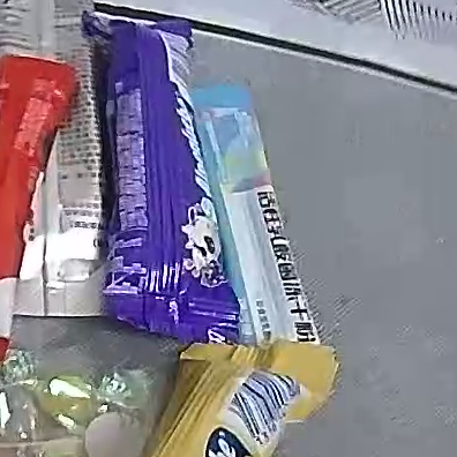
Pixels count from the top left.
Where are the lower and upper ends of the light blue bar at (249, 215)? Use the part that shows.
(283, 348) and (213, 83)
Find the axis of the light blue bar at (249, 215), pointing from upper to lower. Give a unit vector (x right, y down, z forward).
[0.21, 0.84, -0.51]
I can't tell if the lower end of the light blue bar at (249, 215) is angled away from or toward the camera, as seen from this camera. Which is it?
toward the camera
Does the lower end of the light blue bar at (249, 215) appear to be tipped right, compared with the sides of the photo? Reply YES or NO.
YES
